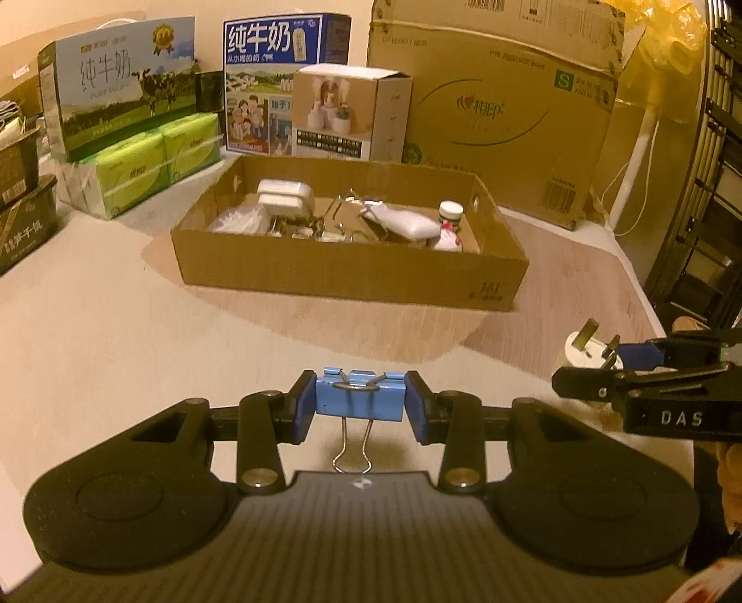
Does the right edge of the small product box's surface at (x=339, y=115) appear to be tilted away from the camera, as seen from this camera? No
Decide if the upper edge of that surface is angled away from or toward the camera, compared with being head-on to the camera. Toward
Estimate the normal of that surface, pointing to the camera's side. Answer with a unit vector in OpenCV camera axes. [-0.42, 0.57, -0.70]
